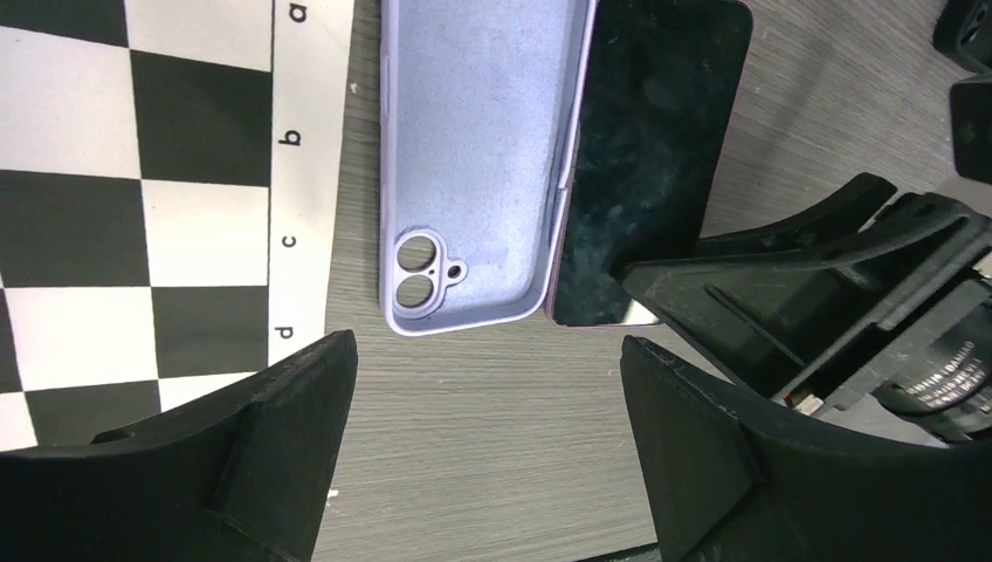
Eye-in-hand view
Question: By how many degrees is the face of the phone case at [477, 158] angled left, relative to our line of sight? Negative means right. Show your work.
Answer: Normal (right, down, forward): x=0.41, y=0.44, z=-0.80
Result: -23

